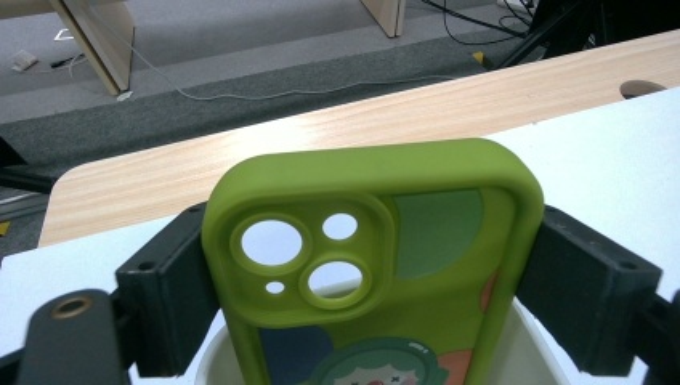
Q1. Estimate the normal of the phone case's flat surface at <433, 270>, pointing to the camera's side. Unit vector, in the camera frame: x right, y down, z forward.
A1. x=0.14, y=0.51, z=-0.85

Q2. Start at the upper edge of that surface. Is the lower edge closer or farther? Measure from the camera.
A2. Farther

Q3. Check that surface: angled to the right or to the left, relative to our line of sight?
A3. Right

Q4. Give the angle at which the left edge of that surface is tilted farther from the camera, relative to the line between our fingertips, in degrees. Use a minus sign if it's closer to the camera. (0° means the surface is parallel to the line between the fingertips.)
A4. -8

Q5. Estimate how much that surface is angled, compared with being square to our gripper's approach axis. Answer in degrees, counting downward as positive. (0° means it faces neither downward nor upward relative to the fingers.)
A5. 13

